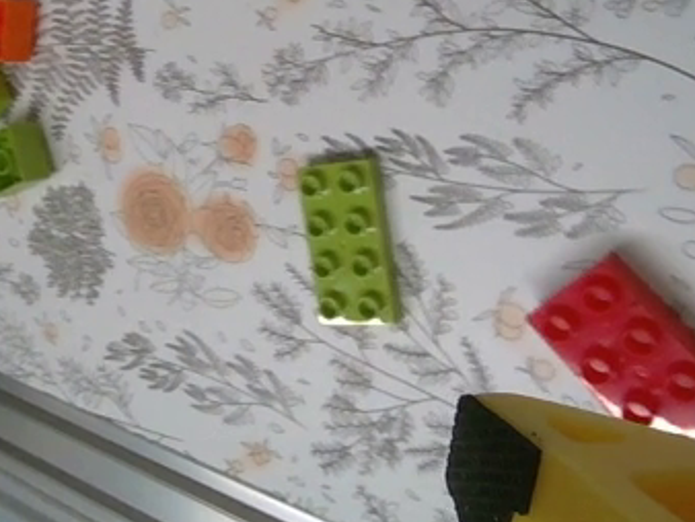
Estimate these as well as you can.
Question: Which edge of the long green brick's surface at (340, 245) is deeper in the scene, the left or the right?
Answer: left

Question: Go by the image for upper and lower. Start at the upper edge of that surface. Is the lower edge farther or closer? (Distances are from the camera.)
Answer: farther

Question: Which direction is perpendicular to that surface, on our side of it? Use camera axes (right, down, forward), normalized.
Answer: [-0.38, 0.20, -0.90]

